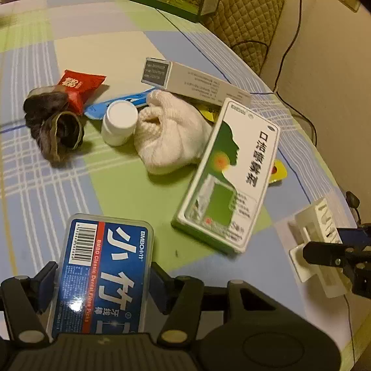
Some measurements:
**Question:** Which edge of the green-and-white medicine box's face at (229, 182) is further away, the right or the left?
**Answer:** Right.

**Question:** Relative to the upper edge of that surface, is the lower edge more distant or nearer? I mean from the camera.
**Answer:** Nearer.

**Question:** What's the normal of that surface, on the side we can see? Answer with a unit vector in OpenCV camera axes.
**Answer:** (0.20, -0.26, -0.94)

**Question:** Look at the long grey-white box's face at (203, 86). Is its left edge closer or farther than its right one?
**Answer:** Closer.

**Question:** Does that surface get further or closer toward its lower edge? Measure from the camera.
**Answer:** Further.

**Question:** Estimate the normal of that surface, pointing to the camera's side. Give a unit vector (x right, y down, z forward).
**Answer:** (0.63, 0.47, -0.62)

